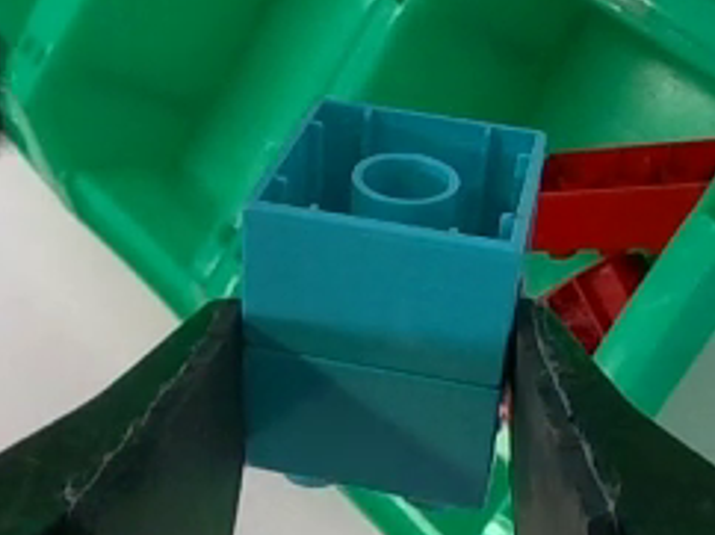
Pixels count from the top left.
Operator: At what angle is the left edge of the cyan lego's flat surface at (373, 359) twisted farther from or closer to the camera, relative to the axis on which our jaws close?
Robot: 8° farther from the camera
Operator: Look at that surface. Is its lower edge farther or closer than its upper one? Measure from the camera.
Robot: Farther
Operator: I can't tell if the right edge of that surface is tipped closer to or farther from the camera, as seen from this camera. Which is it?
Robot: Closer to the camera
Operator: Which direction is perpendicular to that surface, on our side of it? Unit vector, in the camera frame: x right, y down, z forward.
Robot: x=-0.20, y=0.49, z=-0.85
